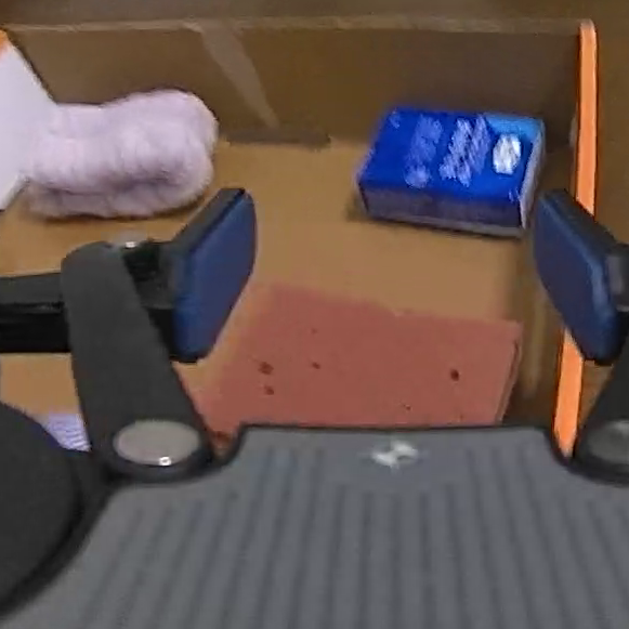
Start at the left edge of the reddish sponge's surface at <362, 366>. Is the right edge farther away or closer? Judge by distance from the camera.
Closer.
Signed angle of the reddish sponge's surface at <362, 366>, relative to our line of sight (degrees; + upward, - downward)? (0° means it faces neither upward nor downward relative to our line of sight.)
43
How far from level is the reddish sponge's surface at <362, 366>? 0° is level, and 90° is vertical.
9°.
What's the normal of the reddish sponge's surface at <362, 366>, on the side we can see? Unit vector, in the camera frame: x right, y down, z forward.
(-0.16, -0.72, -0.68)
